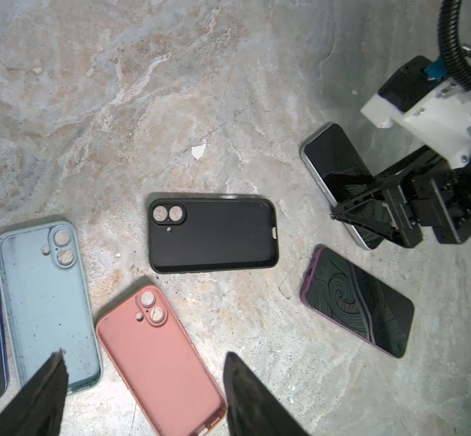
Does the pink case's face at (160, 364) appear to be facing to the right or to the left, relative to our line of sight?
right
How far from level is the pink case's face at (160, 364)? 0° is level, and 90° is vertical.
0 deg
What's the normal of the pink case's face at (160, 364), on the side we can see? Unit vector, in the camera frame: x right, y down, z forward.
(0.52, -0.12, -0.84)
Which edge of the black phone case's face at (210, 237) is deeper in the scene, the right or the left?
right
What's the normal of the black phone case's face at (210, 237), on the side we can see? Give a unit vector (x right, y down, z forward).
(0.51, -0.13, -0.85)
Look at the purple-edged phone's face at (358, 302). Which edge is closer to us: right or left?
left
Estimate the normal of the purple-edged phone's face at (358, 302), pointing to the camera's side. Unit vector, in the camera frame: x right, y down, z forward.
(0.51, -0.15, -0.85)
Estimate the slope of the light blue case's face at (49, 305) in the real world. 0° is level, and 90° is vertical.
1 deg
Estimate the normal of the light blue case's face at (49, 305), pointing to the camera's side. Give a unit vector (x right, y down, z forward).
(0.50, -0.12, -0.86)
